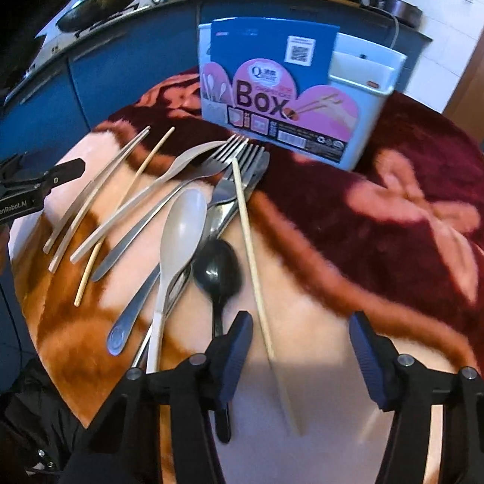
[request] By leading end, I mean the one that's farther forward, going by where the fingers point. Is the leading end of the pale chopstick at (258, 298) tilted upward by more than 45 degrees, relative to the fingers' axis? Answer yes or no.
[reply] Yes.
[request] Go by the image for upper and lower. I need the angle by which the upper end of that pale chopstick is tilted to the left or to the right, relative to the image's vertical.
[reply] Left by 12 degrees.
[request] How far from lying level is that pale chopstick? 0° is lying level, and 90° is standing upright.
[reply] 4 degrees.
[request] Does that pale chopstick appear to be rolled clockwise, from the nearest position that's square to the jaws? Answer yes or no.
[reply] No.
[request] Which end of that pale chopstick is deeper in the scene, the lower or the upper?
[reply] Upper.
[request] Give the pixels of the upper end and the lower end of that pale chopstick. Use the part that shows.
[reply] (235, 156) and (295, 435)
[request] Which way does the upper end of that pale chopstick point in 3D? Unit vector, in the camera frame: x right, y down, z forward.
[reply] x=-0.15, y=-0.88, z=0.45
